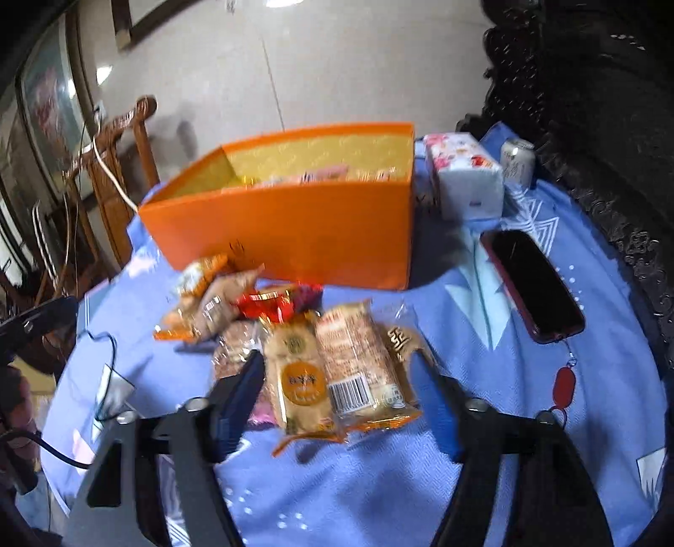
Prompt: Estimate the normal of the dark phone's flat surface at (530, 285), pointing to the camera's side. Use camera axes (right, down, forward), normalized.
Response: x=-0.17, y=-0.70, z=-0.69

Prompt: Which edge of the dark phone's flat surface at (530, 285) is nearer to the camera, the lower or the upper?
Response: Lower

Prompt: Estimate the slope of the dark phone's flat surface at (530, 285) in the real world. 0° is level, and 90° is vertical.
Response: 1 deg

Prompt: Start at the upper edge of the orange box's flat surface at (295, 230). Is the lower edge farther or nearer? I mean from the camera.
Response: Farther

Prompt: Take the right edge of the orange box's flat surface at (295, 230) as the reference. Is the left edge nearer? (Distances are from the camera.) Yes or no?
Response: No

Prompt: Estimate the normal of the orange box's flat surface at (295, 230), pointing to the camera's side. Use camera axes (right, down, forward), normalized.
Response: x=-0.25, y=0.71, z=-0.66

